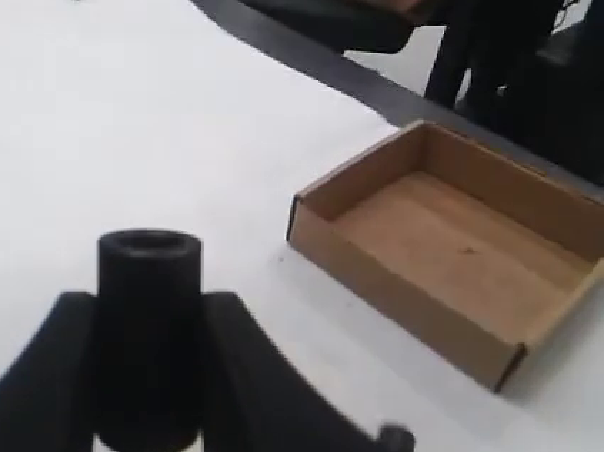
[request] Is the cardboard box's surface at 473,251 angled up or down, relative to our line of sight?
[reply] Up.
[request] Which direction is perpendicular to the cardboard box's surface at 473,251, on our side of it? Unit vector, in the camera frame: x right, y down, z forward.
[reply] [0.18, -0.75, -0.64]
